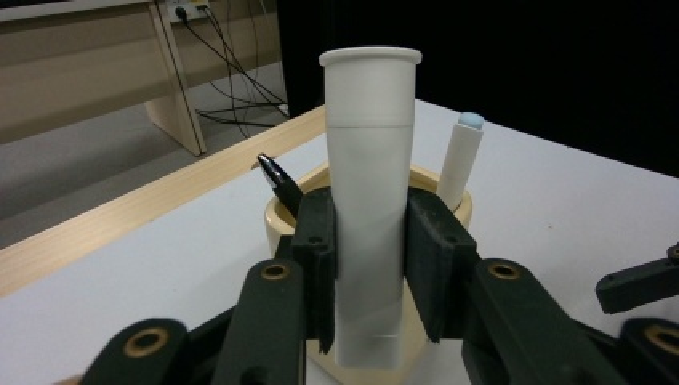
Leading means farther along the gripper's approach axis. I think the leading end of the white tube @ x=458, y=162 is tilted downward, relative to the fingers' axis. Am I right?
Yes.
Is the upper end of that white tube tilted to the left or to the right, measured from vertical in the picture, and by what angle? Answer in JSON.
{"direction": "right", "degrees": 15}
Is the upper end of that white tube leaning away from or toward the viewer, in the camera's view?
Toward.
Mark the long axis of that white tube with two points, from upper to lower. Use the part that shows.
x=471, y=112 and x=446, y=209
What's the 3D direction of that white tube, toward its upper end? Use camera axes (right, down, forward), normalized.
x=0.02, y=-0.79, z=-0.61
